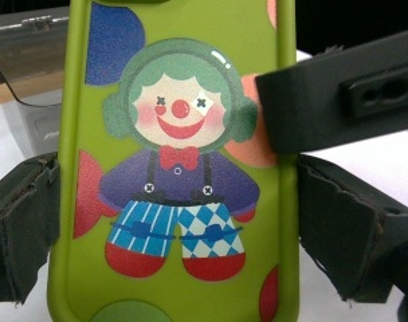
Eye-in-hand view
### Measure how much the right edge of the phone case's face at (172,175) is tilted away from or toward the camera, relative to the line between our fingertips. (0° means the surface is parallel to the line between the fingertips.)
0 deg

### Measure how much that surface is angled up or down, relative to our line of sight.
4 deg up

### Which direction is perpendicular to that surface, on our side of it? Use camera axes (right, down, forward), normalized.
[0.20, -0.11, -0.97]

